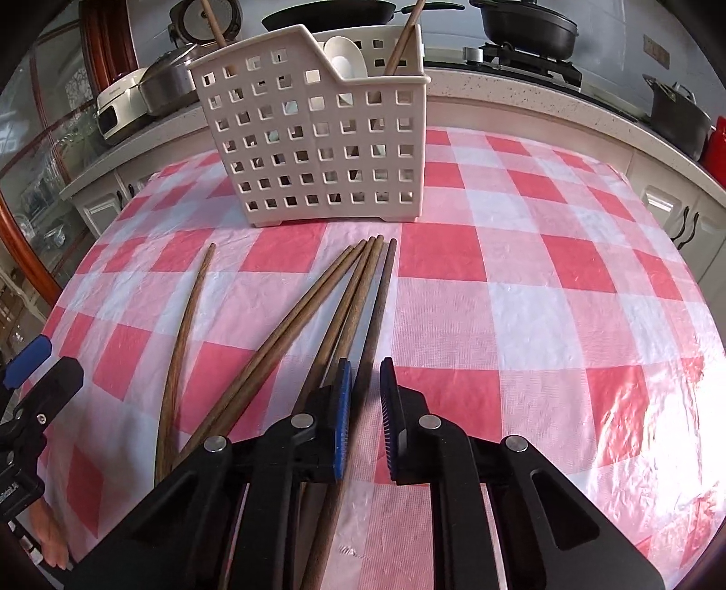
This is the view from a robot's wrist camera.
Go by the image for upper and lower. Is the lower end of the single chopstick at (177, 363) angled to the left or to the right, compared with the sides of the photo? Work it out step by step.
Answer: Ends: lower (165, 486); upper (212, 243)
Result: To the left
